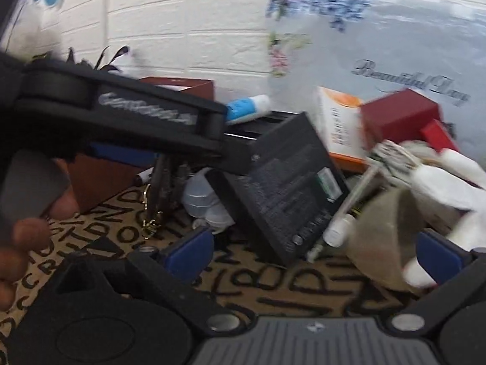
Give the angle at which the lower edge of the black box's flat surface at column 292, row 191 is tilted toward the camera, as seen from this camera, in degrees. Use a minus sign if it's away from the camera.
5
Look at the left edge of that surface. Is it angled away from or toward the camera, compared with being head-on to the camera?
Toward.
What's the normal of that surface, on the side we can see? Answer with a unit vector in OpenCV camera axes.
x=0.39, y=-0.09, z=-0.92
